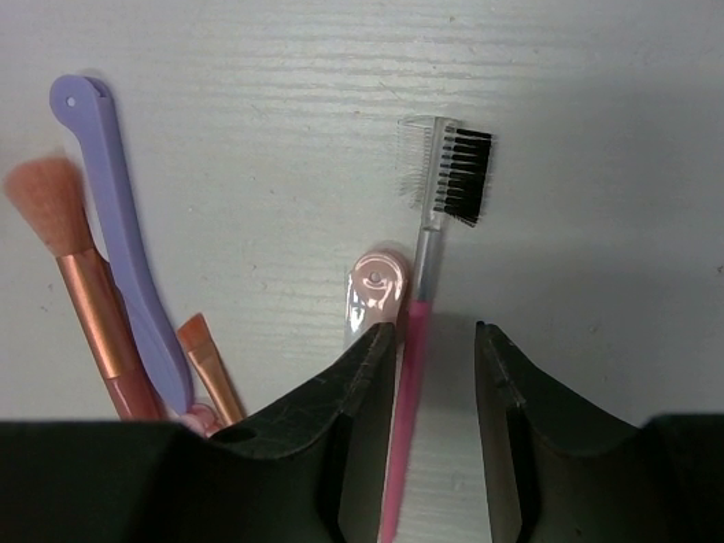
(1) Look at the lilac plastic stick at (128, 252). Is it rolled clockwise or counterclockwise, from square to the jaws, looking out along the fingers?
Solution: CCW.
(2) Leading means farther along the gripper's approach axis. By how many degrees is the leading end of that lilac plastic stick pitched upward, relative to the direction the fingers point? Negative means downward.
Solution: 54
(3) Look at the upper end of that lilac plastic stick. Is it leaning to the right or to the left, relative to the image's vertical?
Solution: Left.
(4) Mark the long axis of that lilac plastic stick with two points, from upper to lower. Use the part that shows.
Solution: (77, 75) and (176, 415)
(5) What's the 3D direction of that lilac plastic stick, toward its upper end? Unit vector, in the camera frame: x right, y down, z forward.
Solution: [-0.19, -0.96, -0.21]
